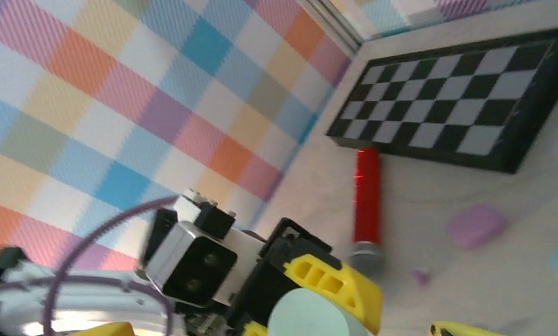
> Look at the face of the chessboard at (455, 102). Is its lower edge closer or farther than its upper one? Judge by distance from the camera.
closer
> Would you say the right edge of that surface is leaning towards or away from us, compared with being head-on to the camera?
towards
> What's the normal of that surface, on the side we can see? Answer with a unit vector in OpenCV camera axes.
x=-0.73, y=-0.49, z=-0.47
